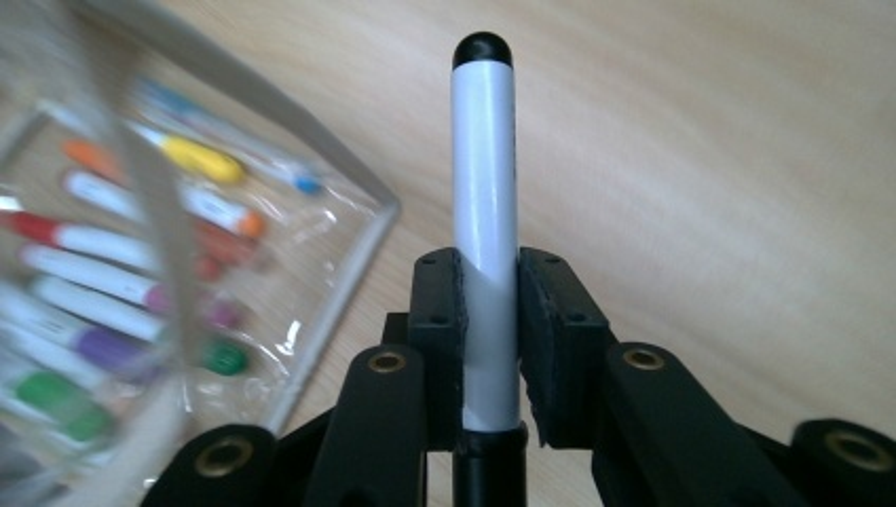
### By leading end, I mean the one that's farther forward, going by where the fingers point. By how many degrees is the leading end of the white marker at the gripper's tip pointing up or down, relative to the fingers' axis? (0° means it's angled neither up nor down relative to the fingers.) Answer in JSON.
{"direction": "up", "degrees": 67}

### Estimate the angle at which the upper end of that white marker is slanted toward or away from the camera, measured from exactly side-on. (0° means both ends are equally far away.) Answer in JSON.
{"direction": "away", "degrees": 8}

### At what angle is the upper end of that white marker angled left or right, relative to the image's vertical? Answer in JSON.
{"direction": "left", "degrees": 1}

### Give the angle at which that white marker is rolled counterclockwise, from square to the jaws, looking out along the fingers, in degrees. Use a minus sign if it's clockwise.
1

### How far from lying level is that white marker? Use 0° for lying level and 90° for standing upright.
8 degrees.

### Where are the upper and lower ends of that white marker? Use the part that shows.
[485, 34] and [493, 431]

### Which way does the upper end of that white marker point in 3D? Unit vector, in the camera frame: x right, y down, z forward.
(-0.01, -1.00, 0.09)

